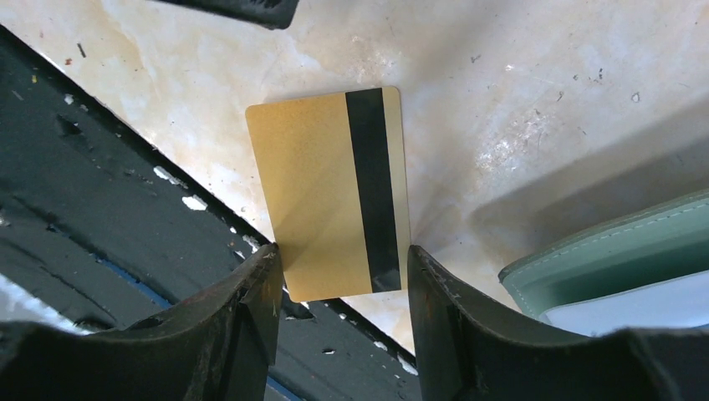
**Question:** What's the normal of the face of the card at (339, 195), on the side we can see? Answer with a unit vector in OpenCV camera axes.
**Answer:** (-0.12, 0.39, -0.91)

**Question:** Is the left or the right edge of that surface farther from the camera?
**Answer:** the left edge

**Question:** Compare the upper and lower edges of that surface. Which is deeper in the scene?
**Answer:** the lower edge

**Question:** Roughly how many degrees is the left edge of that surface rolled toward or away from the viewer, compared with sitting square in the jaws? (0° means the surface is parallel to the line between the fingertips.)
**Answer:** 7 degrees away from the viewer

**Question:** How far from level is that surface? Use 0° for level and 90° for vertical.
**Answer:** 2 degrees

